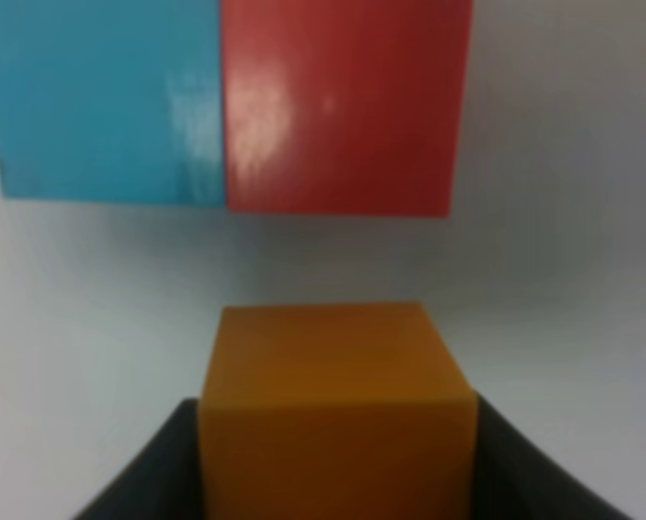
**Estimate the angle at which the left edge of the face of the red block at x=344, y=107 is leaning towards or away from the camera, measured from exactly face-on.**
0°.

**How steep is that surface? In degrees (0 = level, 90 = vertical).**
2°.

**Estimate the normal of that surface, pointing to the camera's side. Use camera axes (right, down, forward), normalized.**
[-0.02, 0.30, -0.95]

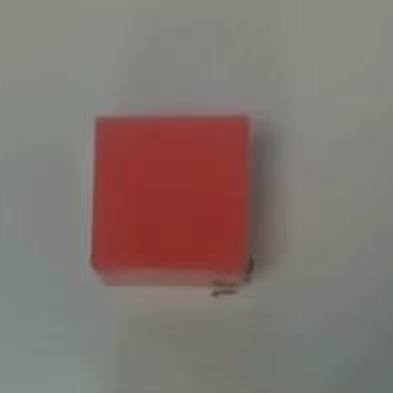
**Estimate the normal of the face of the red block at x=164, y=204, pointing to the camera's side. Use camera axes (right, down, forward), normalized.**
[0.02, -0.21, -0.98]

